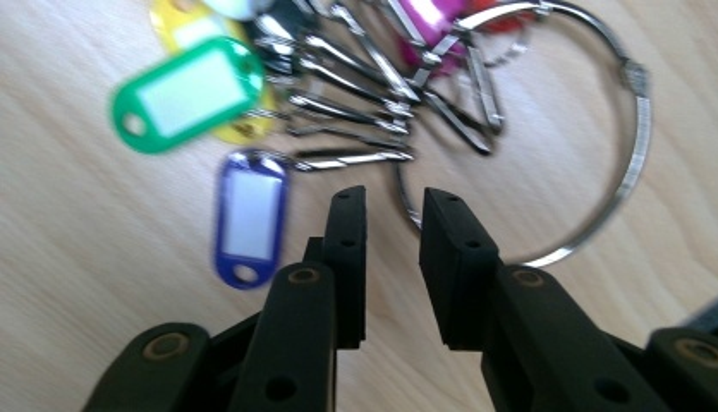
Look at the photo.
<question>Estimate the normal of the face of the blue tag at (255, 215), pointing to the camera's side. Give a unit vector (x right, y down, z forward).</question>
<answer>[0.11, 0.31, -0.94]</answer>
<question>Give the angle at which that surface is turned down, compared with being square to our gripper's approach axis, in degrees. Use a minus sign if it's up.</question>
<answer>0</answer>
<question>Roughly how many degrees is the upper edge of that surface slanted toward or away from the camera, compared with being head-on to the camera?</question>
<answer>toward by 20 degrees</answer>
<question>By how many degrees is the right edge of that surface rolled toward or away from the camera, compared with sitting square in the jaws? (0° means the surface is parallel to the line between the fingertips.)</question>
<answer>away by 7 degrees</answer>
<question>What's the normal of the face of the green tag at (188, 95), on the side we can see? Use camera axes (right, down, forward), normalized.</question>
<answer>[0.06, 0.27, -0.96]</answer>
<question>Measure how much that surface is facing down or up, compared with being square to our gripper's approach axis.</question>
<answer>up by 2 degrees</answer>
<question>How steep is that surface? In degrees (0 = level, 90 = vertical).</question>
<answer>2 degrees</answer>
